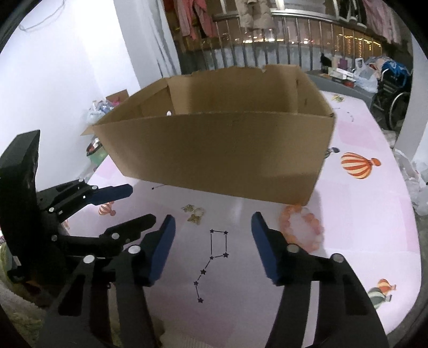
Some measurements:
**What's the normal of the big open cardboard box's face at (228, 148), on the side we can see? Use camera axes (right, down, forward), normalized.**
x=-0.31, y=0.75, z=-0.59

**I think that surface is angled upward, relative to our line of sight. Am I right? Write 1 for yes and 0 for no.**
0

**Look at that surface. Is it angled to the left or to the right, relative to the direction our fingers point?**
left

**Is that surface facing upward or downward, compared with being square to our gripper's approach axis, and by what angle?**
39° down

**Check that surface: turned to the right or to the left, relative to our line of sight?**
left

